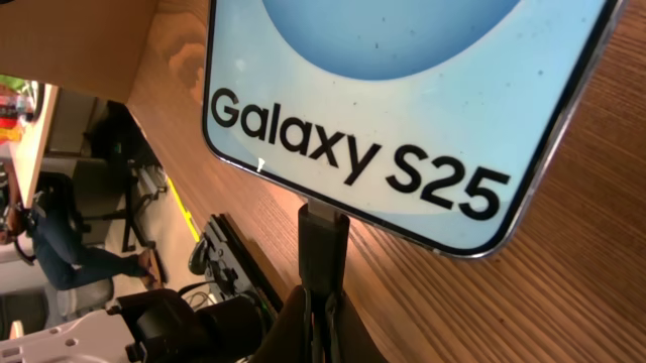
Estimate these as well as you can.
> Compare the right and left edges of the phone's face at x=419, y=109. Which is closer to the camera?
the right edge
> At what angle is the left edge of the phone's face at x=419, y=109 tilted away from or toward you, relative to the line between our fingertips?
away from me by 27°
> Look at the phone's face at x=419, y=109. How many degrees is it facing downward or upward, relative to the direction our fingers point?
upward by 12°
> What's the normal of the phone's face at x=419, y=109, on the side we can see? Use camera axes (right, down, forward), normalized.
x=-0.46, y=0.18, z=-0.87
